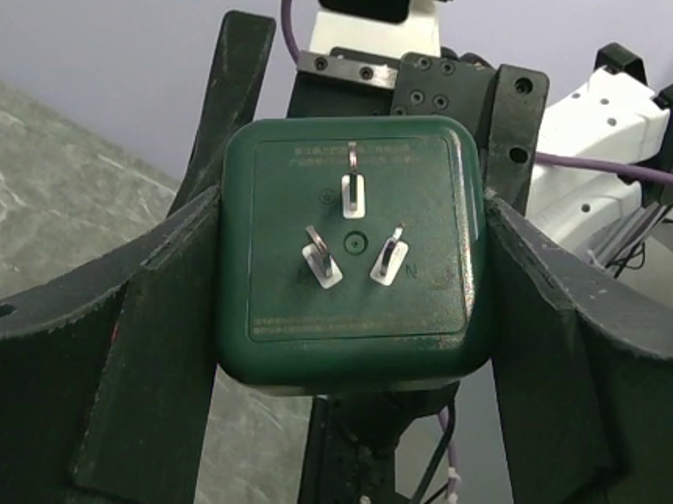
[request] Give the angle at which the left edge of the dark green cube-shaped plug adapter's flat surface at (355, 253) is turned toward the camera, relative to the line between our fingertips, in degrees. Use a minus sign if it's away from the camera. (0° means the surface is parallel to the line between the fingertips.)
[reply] 2
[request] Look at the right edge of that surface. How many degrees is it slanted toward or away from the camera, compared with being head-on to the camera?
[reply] toward by 1 degree
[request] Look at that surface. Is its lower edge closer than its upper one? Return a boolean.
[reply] true
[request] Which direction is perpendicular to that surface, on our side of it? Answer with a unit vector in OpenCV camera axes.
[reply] [-0.05, -0.18, -0.98]
